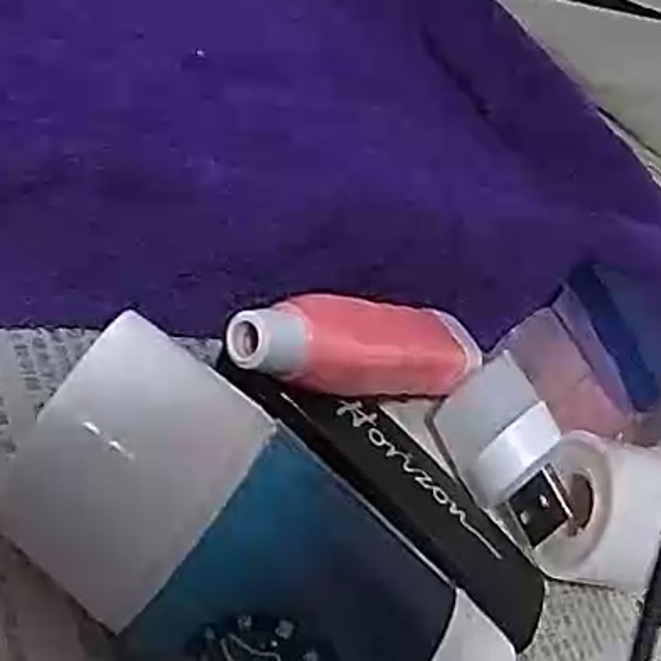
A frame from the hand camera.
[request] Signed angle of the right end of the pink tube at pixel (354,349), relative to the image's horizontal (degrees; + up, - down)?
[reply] -6
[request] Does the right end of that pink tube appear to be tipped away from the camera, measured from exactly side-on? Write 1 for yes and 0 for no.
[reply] 1
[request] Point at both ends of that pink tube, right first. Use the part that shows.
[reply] (481,362) and (225,336)
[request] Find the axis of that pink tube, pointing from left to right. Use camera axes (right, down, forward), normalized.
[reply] [0.55, 0.05, 0.83]
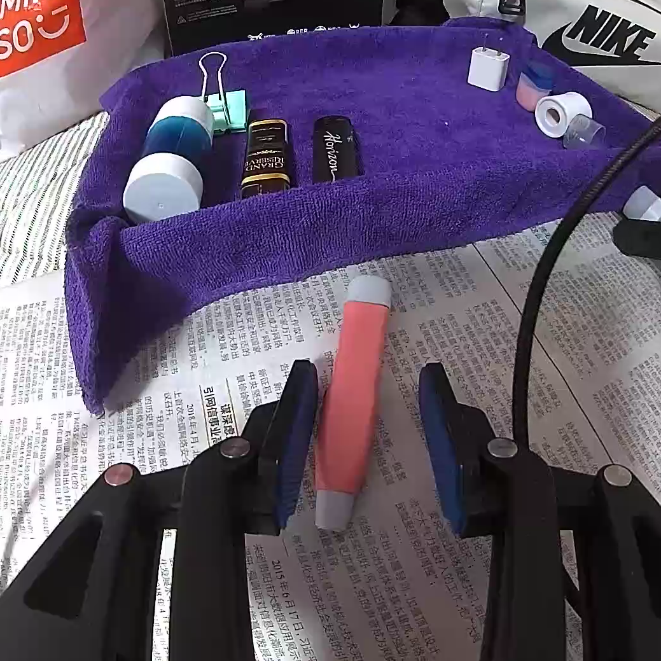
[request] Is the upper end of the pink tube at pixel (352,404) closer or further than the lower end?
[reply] Further
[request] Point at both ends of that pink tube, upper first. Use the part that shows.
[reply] (373,275) and (331,532)
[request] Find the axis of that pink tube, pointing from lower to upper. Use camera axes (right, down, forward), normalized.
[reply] [0.18, -0.87, 0.46]
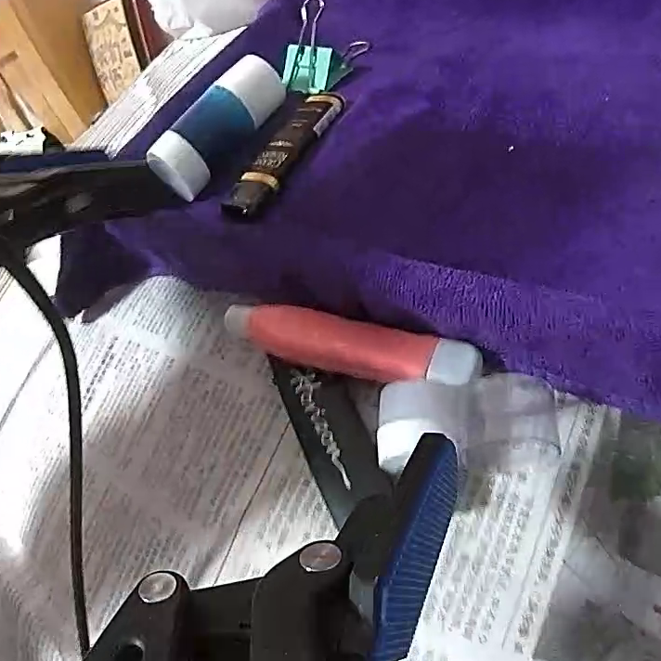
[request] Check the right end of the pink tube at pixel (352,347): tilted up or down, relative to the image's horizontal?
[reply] Down
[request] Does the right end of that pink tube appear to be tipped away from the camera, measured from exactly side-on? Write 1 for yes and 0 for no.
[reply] 0
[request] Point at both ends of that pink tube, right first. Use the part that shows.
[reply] (480,371) and (225,319)
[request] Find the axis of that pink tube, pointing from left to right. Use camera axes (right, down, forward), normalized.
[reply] [0.89, 0.17, -0.43]
